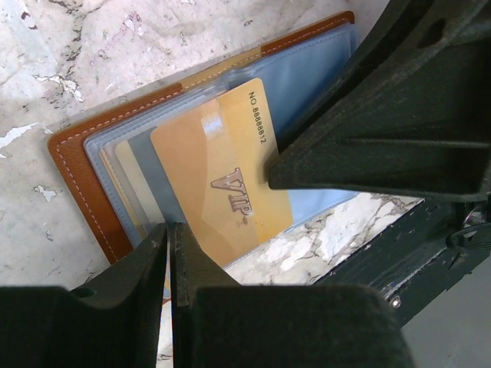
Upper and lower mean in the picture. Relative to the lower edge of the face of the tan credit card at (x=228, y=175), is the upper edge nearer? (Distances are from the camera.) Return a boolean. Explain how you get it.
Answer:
Normal (right, down, forward): [0.47, 0.34, -0.82]
Result: true
